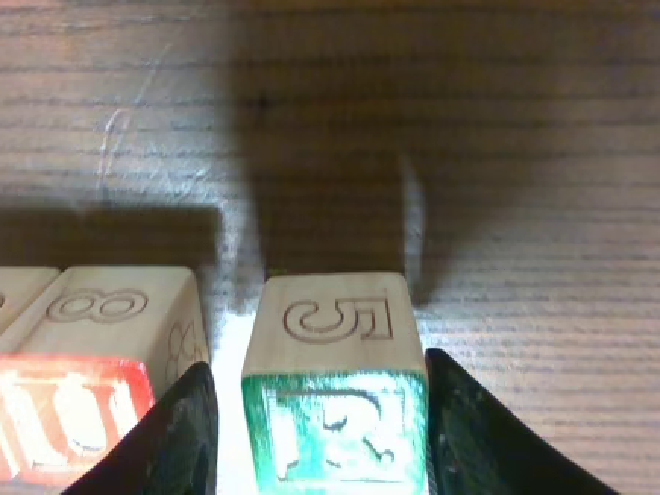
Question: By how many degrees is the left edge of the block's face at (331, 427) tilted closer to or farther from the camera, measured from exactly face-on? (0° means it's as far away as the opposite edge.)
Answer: 0 degrees

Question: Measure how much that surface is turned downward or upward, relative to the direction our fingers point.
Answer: 6 degrees up

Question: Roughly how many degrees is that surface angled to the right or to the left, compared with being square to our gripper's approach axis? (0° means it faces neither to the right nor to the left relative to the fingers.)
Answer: 2 degrees left

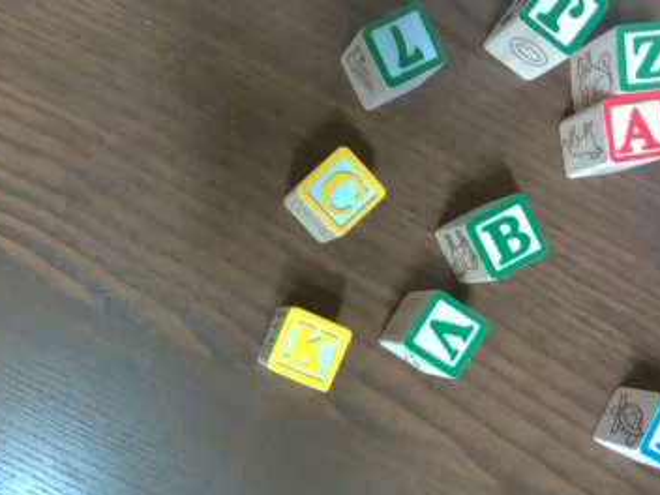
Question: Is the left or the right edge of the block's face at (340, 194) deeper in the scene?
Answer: right

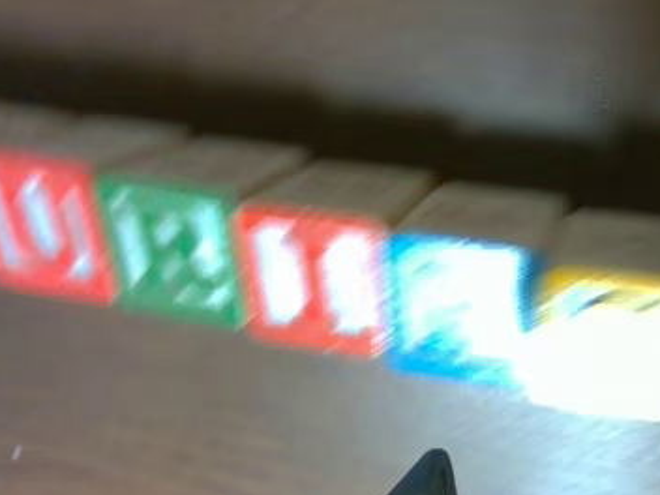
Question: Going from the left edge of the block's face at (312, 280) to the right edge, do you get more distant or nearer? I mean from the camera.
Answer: nearer

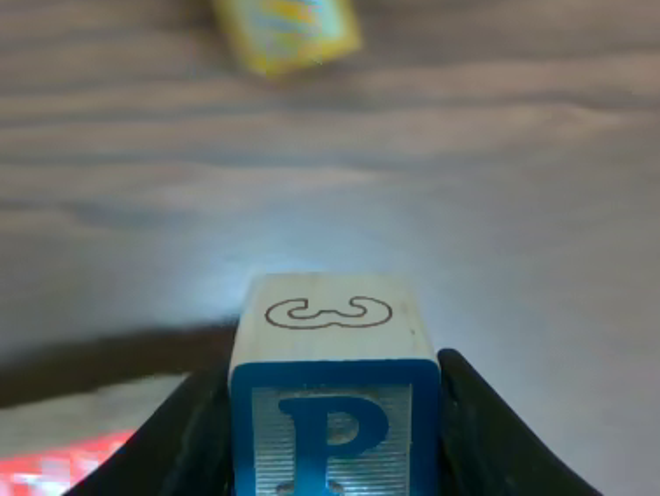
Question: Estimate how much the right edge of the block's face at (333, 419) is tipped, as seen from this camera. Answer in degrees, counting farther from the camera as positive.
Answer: 5

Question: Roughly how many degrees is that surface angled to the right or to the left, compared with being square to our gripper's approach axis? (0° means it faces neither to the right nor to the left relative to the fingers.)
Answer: 4 degrees right

